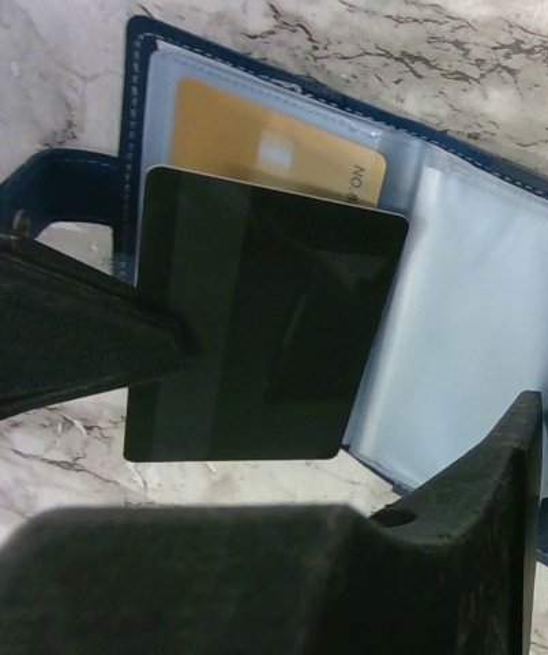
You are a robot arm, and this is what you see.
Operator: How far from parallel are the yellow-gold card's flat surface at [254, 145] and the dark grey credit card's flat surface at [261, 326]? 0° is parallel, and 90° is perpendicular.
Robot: 34°.
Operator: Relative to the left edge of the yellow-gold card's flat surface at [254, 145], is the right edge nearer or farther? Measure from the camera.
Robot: Nearer.
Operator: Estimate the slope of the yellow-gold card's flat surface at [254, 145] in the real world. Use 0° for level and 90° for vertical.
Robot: 12°.
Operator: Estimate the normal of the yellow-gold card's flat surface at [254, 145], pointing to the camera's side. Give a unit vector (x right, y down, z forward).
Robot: [-0.48, 0.20, -0.86]
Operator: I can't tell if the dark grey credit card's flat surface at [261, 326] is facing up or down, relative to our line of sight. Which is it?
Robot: Down.
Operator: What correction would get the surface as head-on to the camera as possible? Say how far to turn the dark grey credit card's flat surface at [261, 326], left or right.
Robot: Turn it 2° left.
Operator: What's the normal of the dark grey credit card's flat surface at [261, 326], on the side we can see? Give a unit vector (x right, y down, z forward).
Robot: [0.04, 0.49, -0.87]
